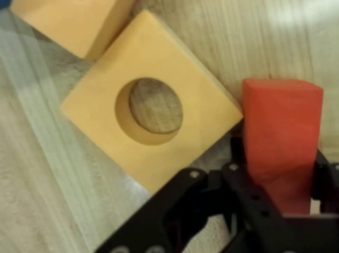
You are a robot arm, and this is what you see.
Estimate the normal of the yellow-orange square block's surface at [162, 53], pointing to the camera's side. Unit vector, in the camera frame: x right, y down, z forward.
(-0.22, 0.30, -0.93)
